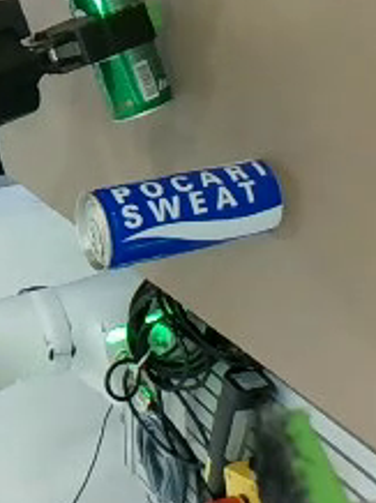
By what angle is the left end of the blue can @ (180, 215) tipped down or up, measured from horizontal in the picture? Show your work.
Ends: left (78, 235); right (282, 195)
Result: down by 11°
